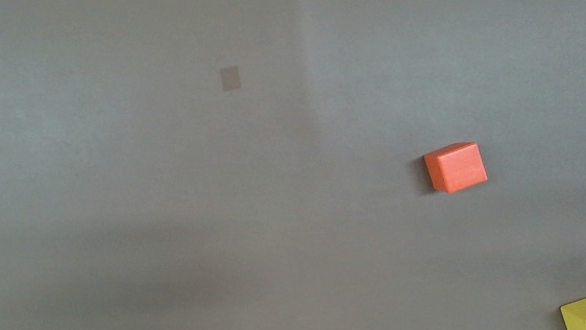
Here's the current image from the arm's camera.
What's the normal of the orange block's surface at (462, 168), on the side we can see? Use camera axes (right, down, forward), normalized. [0.03, 0.03, -1.00]
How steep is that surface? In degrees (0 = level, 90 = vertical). 1°.
